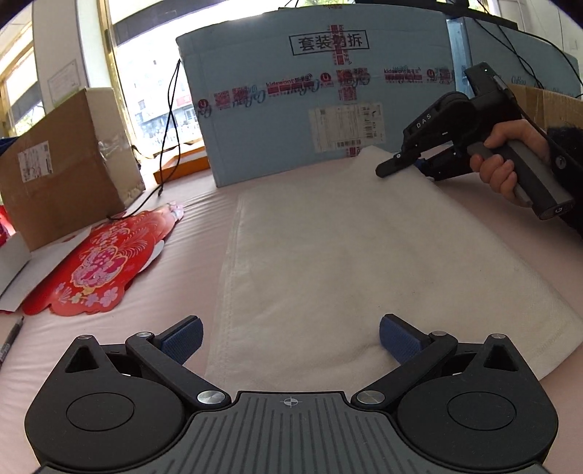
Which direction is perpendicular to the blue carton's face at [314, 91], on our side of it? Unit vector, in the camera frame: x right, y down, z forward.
x=0.11, y=0.47, z=-0.88
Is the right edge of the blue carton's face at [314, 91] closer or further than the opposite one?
further
